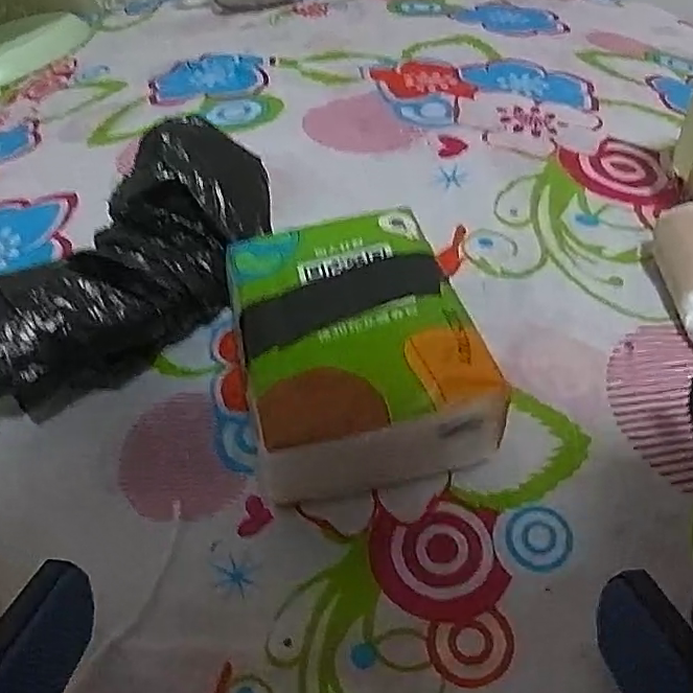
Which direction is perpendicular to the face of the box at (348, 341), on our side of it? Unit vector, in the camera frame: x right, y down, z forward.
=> (-0.13, -0.67, -0.73)
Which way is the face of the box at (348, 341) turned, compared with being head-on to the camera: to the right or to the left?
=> left
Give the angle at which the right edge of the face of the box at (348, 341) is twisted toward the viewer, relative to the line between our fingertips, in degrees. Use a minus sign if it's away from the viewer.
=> 9
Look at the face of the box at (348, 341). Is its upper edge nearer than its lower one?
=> no
